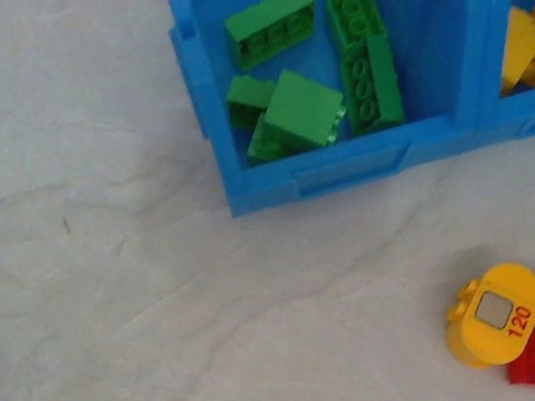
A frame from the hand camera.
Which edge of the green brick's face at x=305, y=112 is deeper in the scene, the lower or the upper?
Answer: Upper.
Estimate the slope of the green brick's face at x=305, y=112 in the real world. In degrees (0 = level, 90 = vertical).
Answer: 14 degrees.
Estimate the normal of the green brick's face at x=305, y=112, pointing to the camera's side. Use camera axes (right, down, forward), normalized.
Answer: (0.00, -0.17, -0.98)
